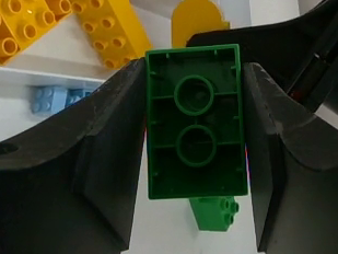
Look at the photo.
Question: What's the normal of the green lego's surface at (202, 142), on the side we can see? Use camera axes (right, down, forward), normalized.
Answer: x=-0.20, y=-0.09, z=-0.98

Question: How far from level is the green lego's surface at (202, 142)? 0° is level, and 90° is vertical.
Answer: 69°

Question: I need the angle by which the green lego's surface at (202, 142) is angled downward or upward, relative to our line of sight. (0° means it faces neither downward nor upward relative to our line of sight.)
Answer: Up by 3°

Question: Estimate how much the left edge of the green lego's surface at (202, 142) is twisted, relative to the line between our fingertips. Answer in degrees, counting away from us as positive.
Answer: 5

